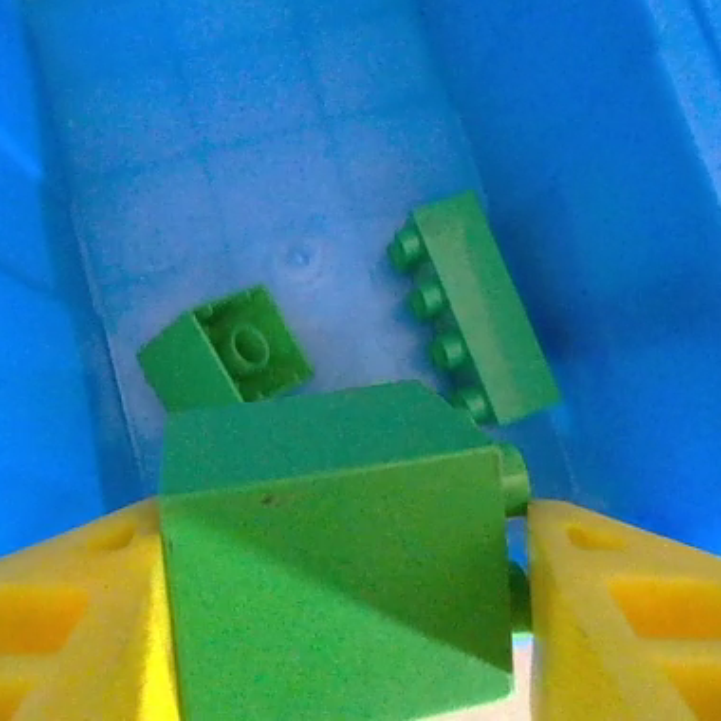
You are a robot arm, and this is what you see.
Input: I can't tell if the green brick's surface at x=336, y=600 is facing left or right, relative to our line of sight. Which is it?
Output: Right.
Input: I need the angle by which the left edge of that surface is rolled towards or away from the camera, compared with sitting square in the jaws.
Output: 9 degrees towards the camera.
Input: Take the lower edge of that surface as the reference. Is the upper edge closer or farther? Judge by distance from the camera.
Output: Closer.
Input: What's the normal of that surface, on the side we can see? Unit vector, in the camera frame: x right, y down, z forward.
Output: [0.16, 0.18, -0.97]
